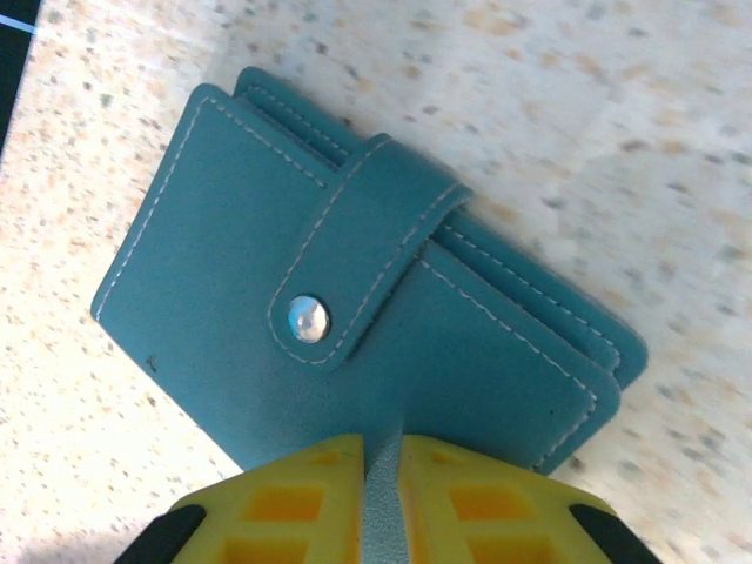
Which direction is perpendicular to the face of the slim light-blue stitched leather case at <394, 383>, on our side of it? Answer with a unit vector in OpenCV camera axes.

(-0.36, 0.07, -0.93)

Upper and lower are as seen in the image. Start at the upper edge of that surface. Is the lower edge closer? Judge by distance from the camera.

No.

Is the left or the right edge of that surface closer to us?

Right.

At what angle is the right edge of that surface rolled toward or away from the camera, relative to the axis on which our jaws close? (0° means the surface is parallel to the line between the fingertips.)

Toward by 20°.

